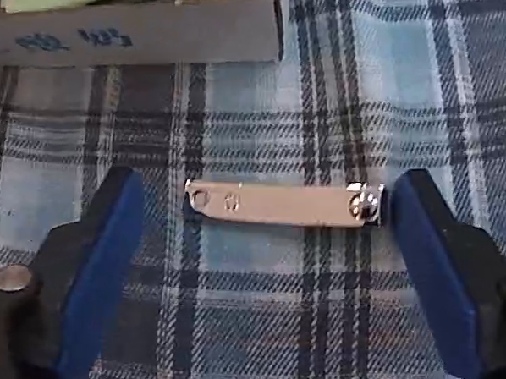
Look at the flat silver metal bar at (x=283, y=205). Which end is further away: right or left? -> Left
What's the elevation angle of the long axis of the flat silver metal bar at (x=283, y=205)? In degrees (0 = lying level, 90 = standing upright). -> 7 degrees
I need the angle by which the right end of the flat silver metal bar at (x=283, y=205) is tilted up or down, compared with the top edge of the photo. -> 2 degrees down
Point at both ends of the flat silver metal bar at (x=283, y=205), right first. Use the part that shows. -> (x=382, y=207) and (x=184, y=199)
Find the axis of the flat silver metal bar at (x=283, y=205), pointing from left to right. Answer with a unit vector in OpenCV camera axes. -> (0.97, 0.05, -0.24)
